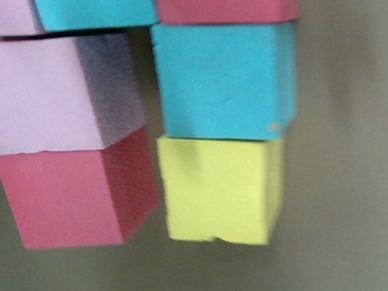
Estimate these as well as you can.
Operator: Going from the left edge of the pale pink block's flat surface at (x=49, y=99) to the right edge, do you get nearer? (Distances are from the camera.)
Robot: yes
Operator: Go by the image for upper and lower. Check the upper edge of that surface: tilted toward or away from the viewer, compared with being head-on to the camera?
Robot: toward
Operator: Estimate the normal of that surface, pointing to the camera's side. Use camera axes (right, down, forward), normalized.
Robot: [-0.29, 0.31, -0.91]
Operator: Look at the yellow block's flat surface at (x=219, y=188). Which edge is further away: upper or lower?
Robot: lower
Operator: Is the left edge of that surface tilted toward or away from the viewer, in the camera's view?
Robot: away
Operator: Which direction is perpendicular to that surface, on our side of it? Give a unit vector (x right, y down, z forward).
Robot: [-0.37, 0.26, -0.89]
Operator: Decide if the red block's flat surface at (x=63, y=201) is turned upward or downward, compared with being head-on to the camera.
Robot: down
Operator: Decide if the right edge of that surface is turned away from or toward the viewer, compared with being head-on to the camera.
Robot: toward
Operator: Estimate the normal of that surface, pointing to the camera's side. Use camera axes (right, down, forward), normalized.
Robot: [-0.28, 0.28, -0.92]
